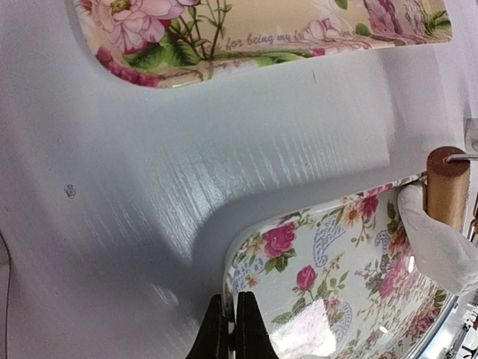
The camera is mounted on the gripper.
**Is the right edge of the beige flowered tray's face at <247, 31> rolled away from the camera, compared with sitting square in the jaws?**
yes

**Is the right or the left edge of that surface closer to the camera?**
left

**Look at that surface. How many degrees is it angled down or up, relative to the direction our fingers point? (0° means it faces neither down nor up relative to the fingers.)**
up by 18 degrees

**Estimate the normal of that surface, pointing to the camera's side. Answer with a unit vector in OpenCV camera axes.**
[0.43, 0.13, -0.89]

